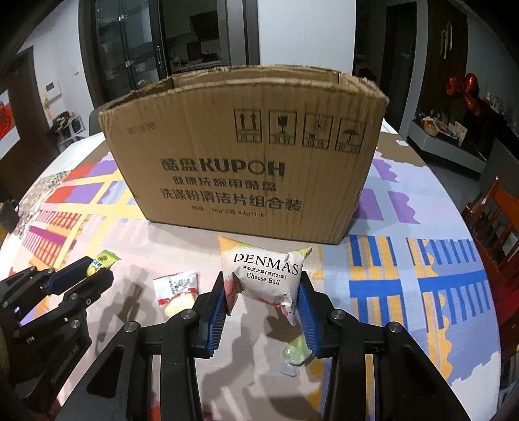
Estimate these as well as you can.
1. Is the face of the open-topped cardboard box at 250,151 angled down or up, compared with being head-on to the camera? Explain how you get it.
Normal (right, down, forward): [-0.18, 0.73, -0.66]
Result: Down
